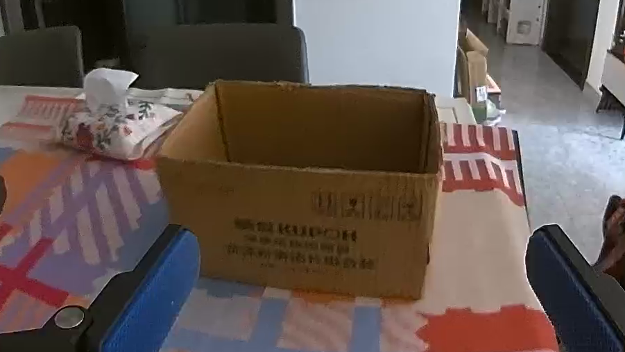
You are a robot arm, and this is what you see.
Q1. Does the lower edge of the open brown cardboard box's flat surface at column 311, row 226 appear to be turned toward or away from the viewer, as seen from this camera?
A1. Away

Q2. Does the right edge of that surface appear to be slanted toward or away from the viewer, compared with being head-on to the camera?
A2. Toward

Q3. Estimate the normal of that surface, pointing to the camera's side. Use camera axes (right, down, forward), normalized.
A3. [-0.19, 0.61, -0.77]

